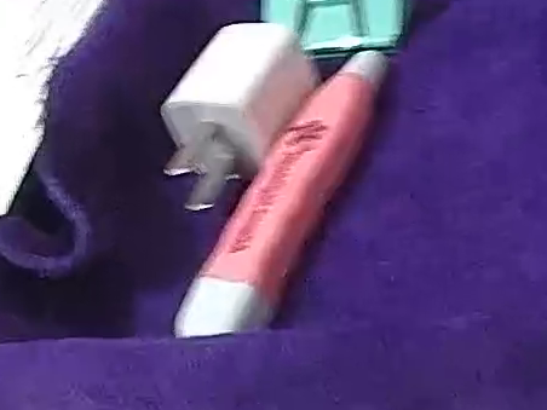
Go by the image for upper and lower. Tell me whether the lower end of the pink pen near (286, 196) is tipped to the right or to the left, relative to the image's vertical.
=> Left
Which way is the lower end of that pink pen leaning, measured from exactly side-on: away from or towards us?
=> Towards
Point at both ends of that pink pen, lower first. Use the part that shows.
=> (207, 352) and (379, 49)
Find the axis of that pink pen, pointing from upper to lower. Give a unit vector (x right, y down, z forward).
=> x=-0.43, y=0.75, z=-0.50
